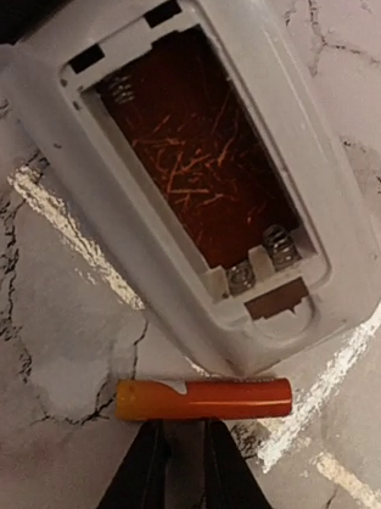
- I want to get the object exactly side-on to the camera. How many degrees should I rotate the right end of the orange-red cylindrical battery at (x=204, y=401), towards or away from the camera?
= turn it towards the camera by 5 degrees
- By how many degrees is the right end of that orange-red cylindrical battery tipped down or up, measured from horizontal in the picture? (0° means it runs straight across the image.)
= up by 2 degrees
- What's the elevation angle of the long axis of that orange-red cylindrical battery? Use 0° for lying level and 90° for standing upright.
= 2 degrees
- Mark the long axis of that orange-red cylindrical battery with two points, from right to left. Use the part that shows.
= (x=291, y=395) and (x=116, y=402)
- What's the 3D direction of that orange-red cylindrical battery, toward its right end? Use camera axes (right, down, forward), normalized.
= (1.00, -0.01, 0.06)
